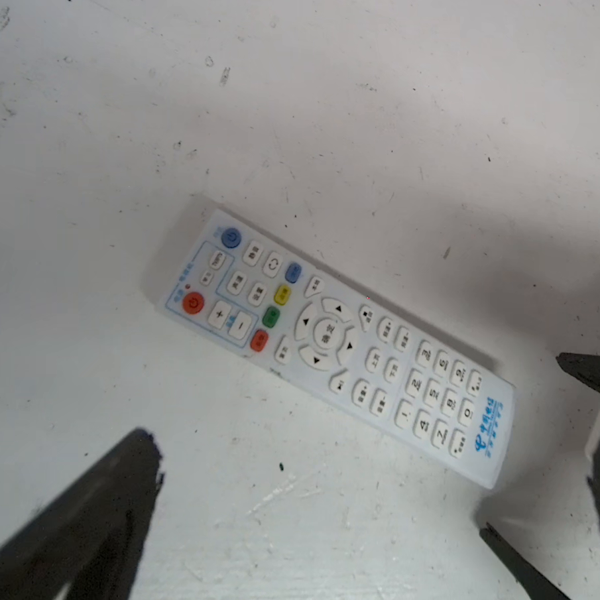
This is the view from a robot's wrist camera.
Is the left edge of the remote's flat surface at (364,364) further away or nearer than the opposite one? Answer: Nearer
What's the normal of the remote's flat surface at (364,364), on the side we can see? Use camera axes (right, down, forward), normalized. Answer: (0.16, -0.13, -0.98)
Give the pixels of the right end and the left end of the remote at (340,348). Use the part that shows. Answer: (507,451) and (186,252)
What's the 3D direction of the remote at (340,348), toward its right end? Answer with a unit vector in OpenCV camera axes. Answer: (0.86, 0.51, 0.07)
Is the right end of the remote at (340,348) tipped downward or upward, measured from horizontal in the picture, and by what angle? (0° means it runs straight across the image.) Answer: Down by 32°
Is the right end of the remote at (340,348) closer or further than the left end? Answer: Further
